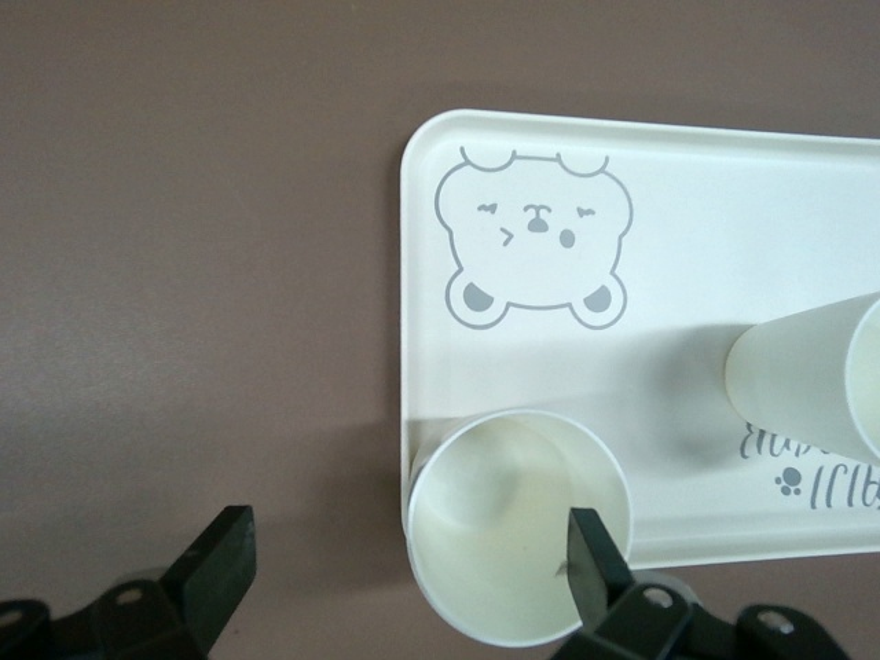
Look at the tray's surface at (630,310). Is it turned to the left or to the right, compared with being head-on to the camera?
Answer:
Right
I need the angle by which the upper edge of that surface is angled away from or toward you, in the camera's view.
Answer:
6 degrees away
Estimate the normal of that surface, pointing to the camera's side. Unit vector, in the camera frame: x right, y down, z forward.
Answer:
(0.15, -0.06, -0.99)
